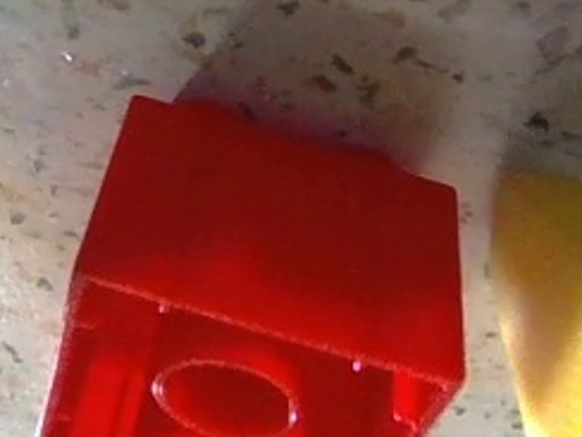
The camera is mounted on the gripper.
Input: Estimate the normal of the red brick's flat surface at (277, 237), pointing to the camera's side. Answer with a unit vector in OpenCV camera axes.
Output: [0.29, -0.58, -0.76]
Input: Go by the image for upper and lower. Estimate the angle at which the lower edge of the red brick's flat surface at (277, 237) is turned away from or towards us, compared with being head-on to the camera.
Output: 36 degrees towards
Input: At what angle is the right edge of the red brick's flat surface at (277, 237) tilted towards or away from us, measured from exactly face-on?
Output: 20 degrees away
